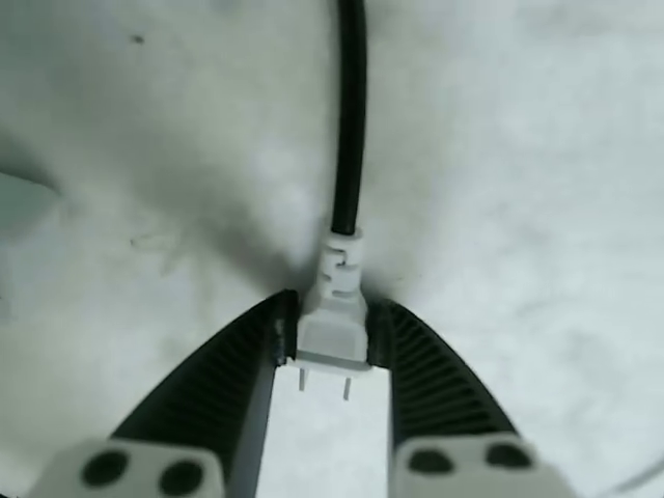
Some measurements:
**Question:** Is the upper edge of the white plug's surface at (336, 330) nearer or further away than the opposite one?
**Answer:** nearer

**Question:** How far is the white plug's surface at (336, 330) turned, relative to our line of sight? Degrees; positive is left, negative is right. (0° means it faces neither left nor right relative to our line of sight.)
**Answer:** 9

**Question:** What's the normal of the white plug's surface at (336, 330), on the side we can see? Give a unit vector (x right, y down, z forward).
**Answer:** [-0.15, 0.29, -0.95]

